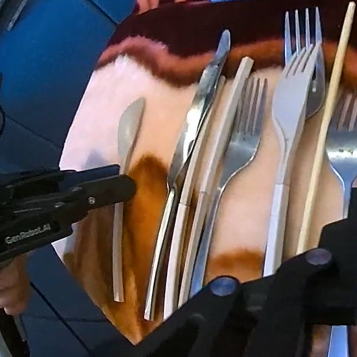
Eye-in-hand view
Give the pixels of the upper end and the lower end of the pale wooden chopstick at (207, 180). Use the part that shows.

(249, 57) and (183, 307)

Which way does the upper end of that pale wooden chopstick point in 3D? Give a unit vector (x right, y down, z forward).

[0.30, -0.95, 0.00]

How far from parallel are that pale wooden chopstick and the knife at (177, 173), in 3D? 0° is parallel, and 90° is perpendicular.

1°

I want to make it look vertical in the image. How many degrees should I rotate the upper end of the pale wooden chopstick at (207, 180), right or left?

turn it left by 15°

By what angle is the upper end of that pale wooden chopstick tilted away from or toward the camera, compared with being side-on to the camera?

away by 2°

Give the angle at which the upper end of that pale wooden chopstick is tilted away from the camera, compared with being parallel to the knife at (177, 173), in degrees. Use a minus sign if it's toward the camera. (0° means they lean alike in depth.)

-1

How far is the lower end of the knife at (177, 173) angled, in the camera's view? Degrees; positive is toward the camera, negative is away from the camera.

3

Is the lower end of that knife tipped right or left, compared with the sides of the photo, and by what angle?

left by 15°

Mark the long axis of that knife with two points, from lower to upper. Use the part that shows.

(151, 321) and (231, 31)

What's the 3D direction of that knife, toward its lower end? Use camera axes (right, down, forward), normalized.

[-0.30, 0.95, -0.03]

